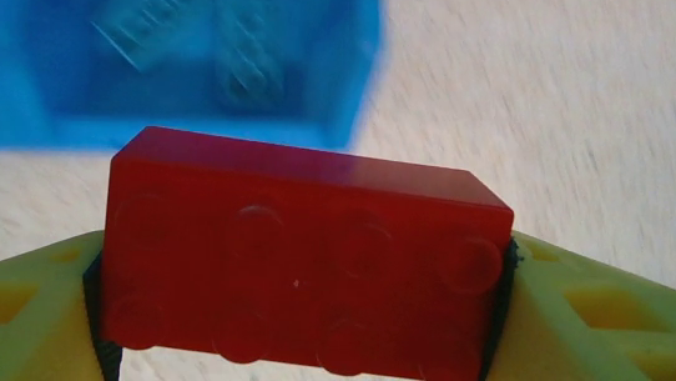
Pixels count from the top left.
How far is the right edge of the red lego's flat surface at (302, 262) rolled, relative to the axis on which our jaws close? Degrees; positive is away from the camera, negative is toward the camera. 1
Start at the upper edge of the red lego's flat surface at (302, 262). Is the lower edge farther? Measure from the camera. Yes.
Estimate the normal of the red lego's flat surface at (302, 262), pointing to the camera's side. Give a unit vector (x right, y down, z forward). (0.09, 0.32, -0.94)
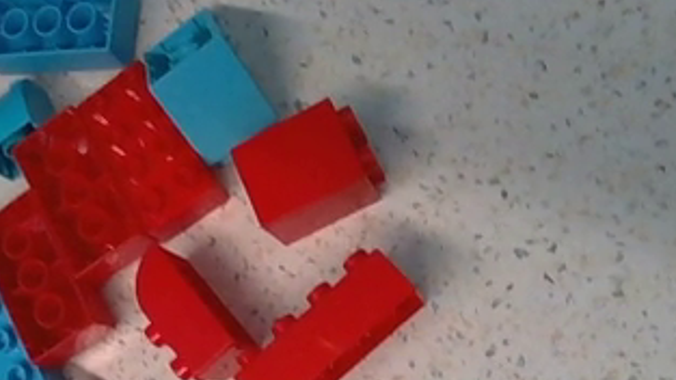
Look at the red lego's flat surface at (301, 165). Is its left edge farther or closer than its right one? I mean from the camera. Farther.
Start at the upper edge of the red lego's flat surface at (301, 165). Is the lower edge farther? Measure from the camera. No.
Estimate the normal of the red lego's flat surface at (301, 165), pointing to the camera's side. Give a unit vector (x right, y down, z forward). (-0.19, -0.24, -0.95)
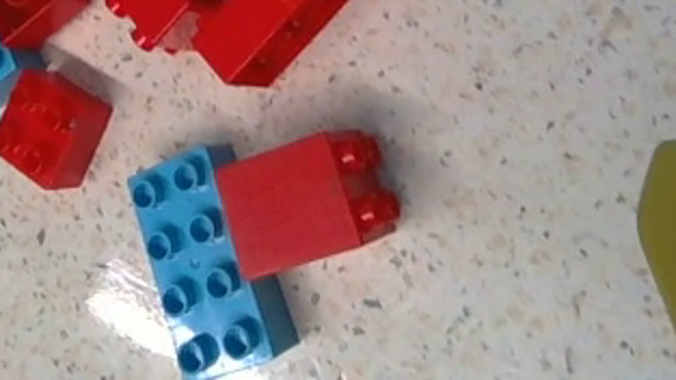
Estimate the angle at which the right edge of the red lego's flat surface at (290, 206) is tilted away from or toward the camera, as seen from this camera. Toward by 22°.
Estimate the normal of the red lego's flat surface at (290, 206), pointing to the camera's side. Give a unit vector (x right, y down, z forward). (-0.33, 0.10, -0.94)
